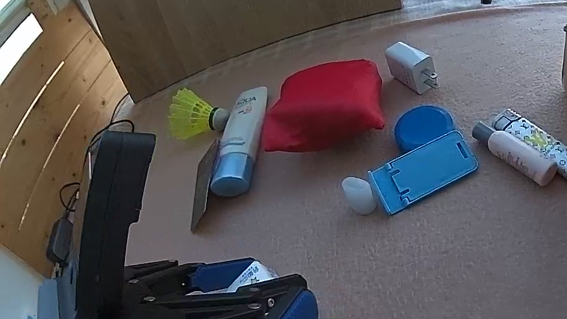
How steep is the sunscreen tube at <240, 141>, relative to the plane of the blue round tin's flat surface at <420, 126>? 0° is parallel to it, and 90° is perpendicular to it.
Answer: 1°
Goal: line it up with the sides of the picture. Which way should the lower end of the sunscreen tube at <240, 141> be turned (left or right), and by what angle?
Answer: turn it 15° right
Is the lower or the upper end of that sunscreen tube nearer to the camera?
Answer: lower
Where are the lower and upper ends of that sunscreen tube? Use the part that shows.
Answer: <227, 198> and <256, 84>
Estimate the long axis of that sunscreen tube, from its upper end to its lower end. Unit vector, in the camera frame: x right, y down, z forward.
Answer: [-0.10, 0.75, -0.65]
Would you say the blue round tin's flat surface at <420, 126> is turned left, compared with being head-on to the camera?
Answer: yes
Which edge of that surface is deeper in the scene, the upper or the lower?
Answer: upper
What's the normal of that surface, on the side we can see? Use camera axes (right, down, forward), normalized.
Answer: [-0.50, -0.59, -0.63]
